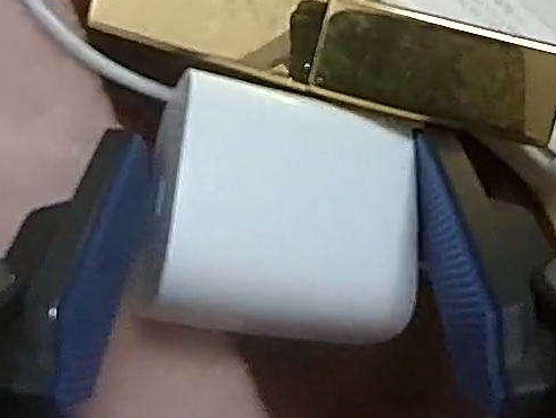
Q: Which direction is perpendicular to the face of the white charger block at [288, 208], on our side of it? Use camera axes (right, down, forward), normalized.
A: (0.25, -0.23, -0.94)
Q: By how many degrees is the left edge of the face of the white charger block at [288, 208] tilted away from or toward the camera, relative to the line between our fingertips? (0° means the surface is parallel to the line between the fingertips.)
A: toward the camera by 14 deg
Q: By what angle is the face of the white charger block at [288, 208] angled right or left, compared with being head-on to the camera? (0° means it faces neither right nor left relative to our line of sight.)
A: right by 16 deg
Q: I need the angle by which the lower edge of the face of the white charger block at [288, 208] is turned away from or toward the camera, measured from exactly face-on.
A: toward the camera by 14 deg
